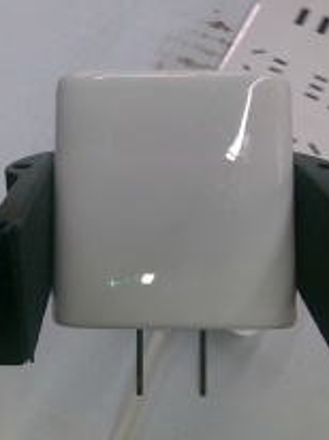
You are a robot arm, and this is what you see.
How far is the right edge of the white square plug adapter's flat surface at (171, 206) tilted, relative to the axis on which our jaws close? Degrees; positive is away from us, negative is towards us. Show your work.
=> Normal (right, down, forward): x=0.04, y=0.00, z=-1.00
Line between the fingertips: x=1.00, y=0.00, z=0.08
Result: -2
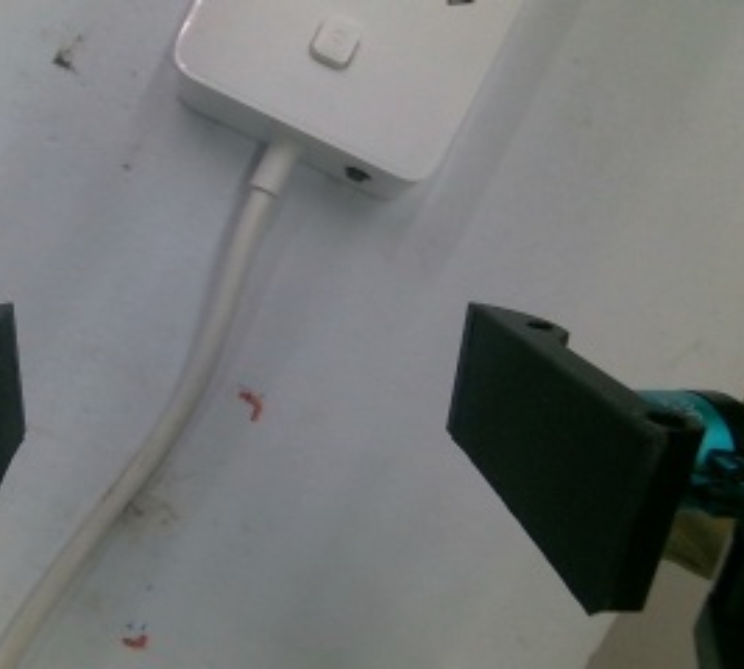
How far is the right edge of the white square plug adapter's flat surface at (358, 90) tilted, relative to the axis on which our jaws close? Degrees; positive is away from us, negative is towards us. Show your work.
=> Normal (right, down, forward): x=0.23, y=0.08, z=-0.97
Line between the fingertips: x=0.96, y=0.00, z=0.30
Result: -4
